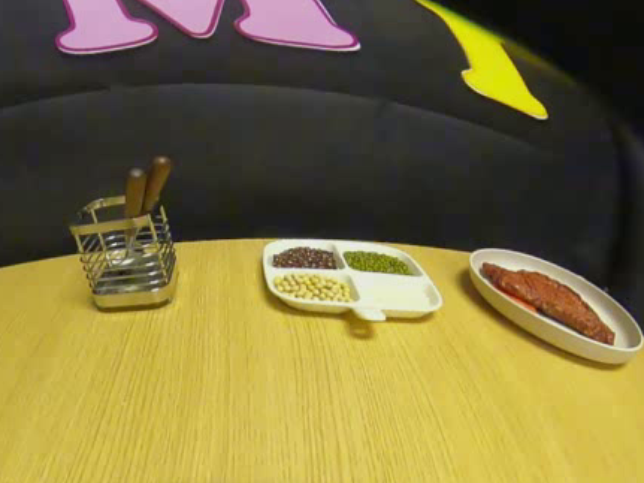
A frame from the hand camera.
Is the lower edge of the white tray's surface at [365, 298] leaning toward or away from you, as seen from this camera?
toward me
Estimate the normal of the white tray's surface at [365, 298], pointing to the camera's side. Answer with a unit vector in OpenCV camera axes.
(0.04, -0.94, -0.34)
